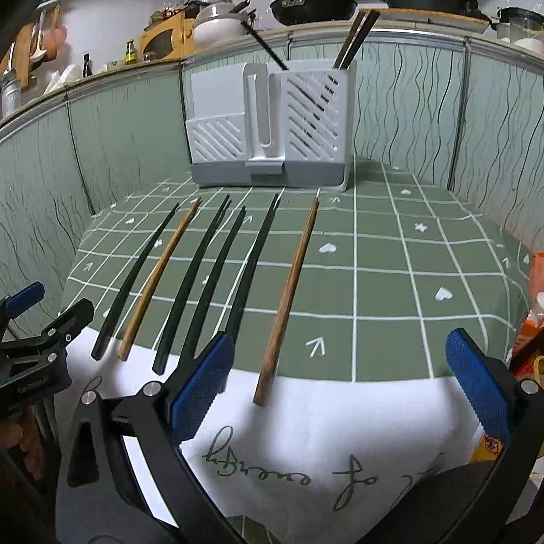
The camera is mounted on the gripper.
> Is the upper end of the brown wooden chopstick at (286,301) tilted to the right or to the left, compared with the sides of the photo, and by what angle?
To the right by 16 degrees.
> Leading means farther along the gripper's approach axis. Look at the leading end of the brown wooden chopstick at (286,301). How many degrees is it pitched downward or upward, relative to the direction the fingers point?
Upward by 27 degrees.
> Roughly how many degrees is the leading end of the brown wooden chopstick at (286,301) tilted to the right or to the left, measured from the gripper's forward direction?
To the right by 6 degrees.
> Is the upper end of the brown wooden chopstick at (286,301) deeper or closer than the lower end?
Deeper.
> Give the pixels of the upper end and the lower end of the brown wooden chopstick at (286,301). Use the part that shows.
(318,197) and (258,405)
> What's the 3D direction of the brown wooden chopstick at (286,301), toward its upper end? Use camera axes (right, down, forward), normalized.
x=0.27, y=-0.69, z=0.68
